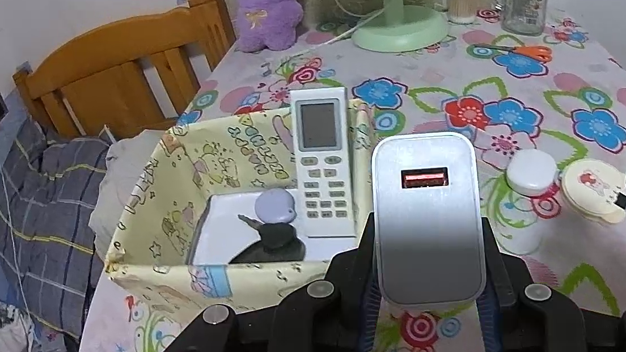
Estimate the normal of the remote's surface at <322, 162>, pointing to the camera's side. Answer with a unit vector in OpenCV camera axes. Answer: [-0.23, 0.23, -0.94]
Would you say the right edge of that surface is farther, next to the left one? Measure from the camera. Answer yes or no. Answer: No.
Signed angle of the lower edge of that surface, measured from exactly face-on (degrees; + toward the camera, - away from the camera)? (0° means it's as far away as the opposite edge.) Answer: -12
